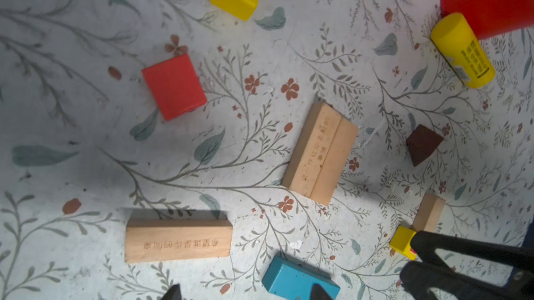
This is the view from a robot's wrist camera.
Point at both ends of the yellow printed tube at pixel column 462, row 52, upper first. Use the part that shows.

column 442, row 18 and column 483, row 85

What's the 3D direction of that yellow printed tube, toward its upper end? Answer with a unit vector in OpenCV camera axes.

(-0.79, -0.43, -0.44)

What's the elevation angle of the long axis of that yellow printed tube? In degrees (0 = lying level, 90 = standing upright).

0 deg

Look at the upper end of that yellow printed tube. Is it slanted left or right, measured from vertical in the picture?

left

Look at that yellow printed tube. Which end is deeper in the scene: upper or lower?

lower

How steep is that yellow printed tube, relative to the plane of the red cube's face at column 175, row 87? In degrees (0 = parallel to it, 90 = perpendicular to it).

1 deg

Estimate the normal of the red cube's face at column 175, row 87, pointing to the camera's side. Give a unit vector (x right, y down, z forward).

(0.47, 0.07, -0.88)

